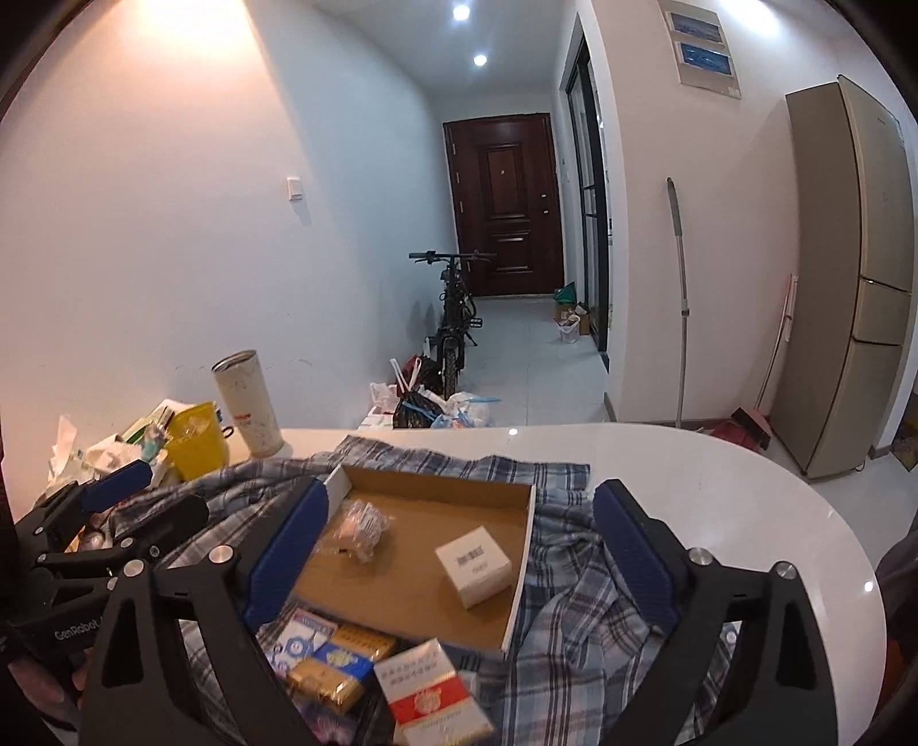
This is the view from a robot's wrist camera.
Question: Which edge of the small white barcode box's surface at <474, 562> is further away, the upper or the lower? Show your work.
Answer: Normal (right, down, forward): (-0.14, -0.86, -0.48)
Result: the upper edge

